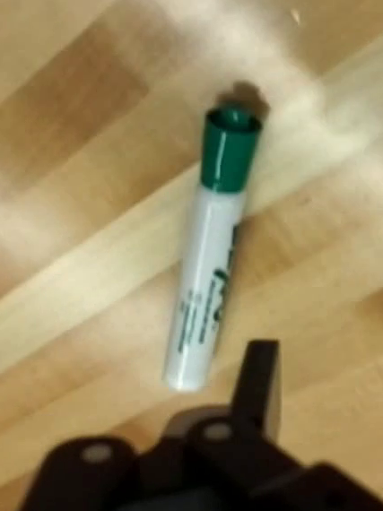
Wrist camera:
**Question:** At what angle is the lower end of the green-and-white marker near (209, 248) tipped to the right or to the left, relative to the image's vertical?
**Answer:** 11° to the left

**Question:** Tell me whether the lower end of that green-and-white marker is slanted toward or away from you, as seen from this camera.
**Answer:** away from me

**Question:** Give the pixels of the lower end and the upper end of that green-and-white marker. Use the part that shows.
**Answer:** (183, 390) and (236, 104)

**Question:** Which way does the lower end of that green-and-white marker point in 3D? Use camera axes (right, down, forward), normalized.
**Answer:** x=-0.14, y=0.83, z=0.54

